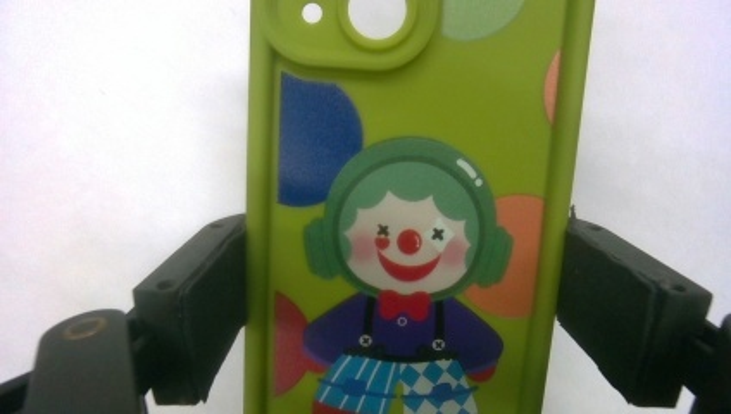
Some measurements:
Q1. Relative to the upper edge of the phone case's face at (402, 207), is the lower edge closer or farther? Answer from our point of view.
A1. Farther

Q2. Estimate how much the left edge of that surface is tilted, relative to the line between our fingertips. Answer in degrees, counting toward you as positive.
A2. 0

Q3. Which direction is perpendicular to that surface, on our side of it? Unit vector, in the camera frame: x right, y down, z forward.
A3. (0.00, 0.16, -0.99)

